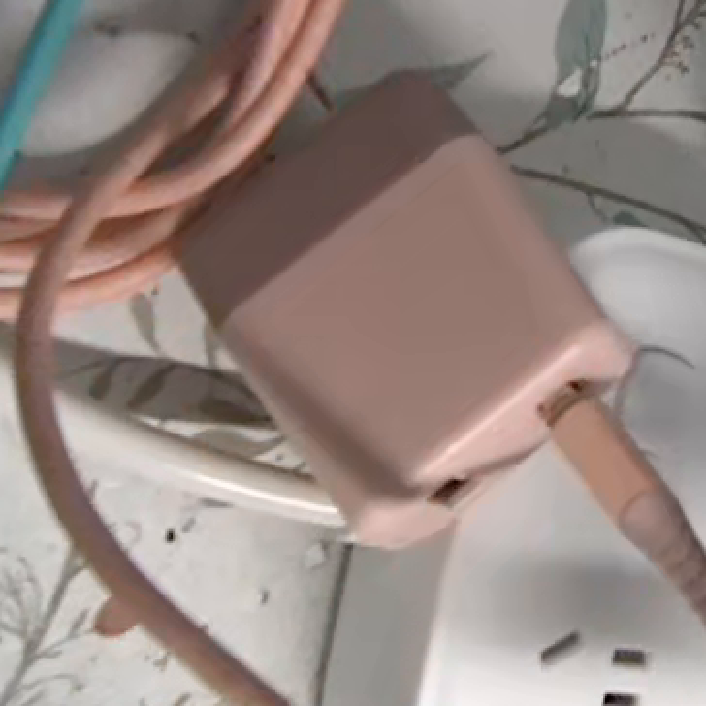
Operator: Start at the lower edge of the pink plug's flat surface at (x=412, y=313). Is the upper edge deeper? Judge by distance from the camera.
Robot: yes
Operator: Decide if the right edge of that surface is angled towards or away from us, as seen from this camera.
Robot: towards
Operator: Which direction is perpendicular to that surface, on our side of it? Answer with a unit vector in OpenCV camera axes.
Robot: (-0.30, -0.17, -0.94)
